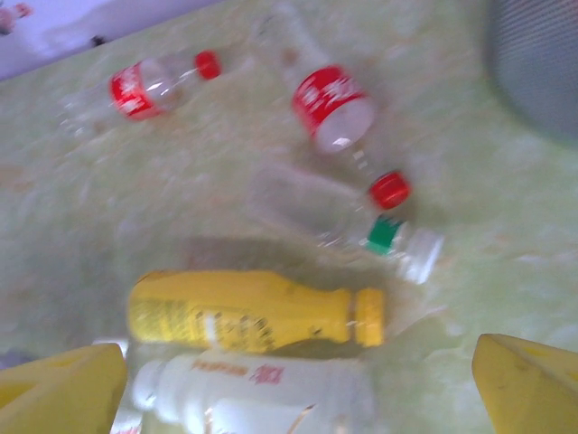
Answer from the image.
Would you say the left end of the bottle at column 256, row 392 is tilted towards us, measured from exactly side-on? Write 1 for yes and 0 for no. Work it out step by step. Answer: Ends: left column 133, row 388; right column 373, row 395
Axis, right to left (right, down, forward): x=-0.92, y=0.15, z=0.35
Result: 0
